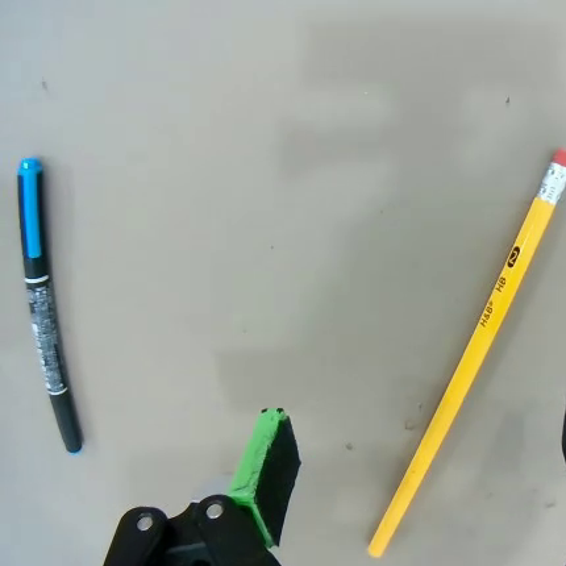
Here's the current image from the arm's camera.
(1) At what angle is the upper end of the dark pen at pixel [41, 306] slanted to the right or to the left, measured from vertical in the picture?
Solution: Left by 9°
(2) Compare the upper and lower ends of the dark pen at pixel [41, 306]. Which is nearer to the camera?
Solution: Upper
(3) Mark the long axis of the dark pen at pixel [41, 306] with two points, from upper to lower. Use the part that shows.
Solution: [29, 158] and [76, 451]
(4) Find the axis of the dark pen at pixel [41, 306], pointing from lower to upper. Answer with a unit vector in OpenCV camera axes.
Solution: (0.05, -0.92, -0.38)
